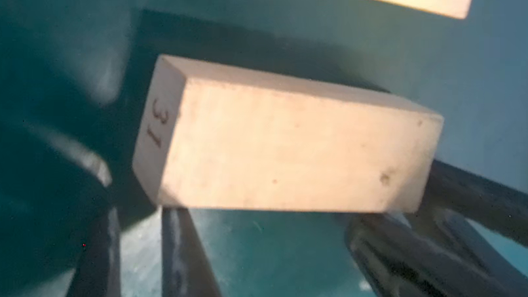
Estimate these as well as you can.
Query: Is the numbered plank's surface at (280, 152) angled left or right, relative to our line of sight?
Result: right
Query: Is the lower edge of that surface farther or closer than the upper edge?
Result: farther
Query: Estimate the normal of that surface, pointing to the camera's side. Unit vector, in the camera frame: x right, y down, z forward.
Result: [0.54, 0.46, -0.71]
